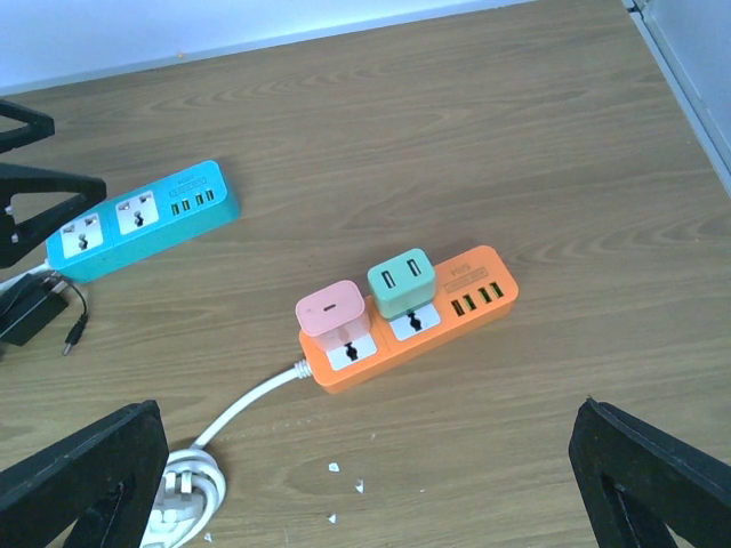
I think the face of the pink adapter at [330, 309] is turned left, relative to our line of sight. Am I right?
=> yes
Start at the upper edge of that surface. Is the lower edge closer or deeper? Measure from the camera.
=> closer
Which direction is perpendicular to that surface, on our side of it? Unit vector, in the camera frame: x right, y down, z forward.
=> [-0.13, -0.35, -0.93]
